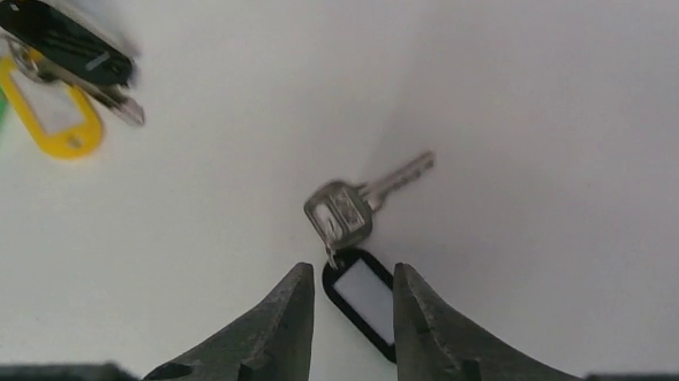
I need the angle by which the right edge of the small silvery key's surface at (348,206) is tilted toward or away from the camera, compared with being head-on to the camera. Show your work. Normal (right, down, forward): (-0.01, -0.26, -0.97)
Result: 1 degree away
